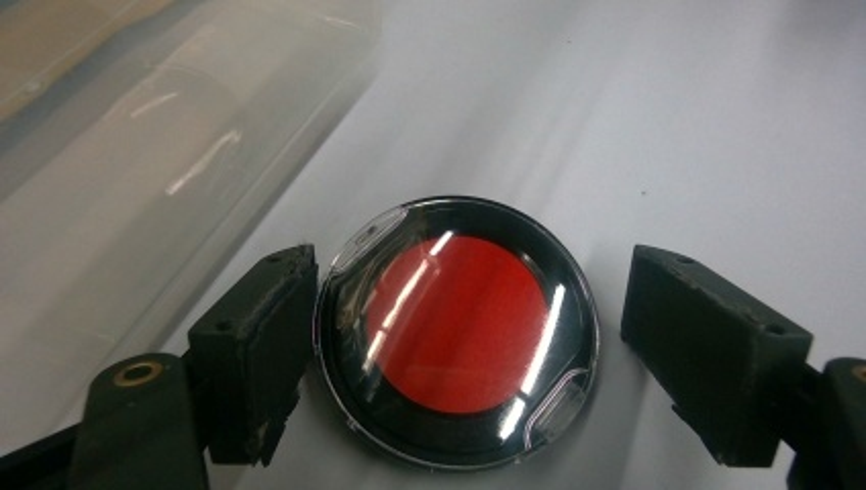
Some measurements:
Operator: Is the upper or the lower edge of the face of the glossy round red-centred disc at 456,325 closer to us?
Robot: Lower.
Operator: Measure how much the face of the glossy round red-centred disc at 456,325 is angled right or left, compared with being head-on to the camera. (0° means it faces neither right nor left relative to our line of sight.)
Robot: 4° right.
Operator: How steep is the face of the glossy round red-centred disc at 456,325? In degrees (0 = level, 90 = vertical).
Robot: 2°.
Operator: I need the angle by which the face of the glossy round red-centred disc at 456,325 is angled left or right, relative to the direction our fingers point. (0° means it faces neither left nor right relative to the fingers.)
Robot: 1° right.
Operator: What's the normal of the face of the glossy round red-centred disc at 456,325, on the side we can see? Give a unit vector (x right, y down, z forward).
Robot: (0.01, -0.44, -0.90)
